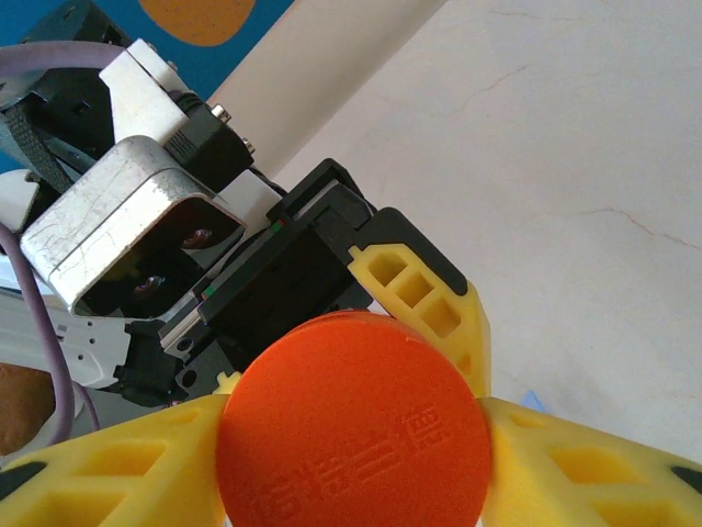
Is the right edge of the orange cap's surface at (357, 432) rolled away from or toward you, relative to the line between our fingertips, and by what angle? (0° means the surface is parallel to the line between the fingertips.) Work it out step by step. Normal (right, down, forward): [0.00, -0.11, -0.99]
Line between the fingertips: [1.00, 0.01, 0.00]
Result: 0°
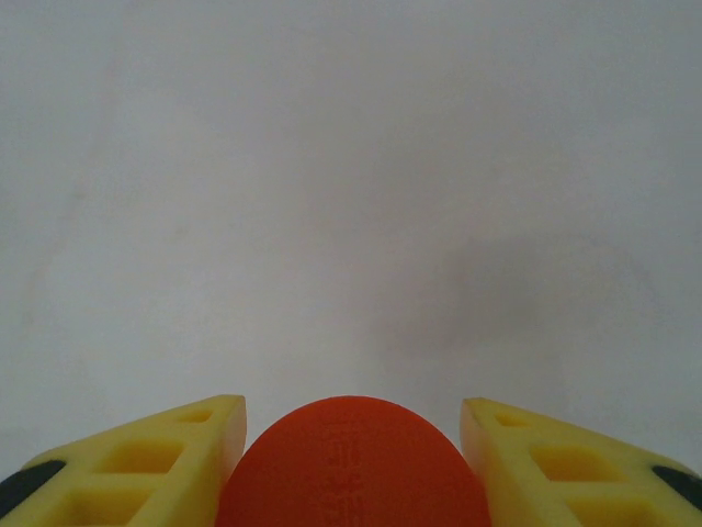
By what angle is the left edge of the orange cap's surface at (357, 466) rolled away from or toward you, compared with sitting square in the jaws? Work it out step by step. Normal (right, down, forward): [-0.05, -0.70, -0.72]
Line between the fingertips: [1.00, 0.01, 0.00]
Result: 3° away from me
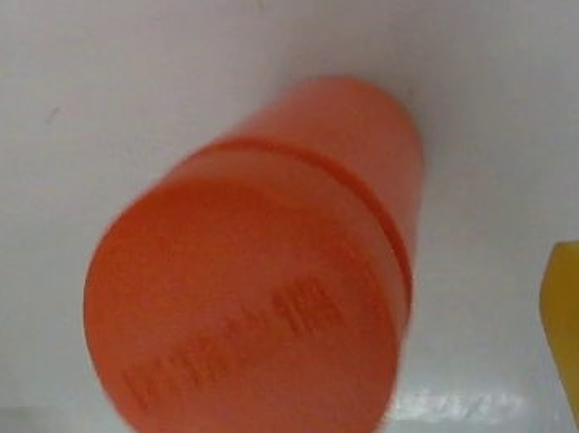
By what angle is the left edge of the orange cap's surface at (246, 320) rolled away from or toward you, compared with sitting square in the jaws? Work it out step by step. Normal (right, down, forward): [-0.17, 0.35, -0.92]
Line between the fingertips: [1.00, 0.00, 0.07]
Result: 14° away from me
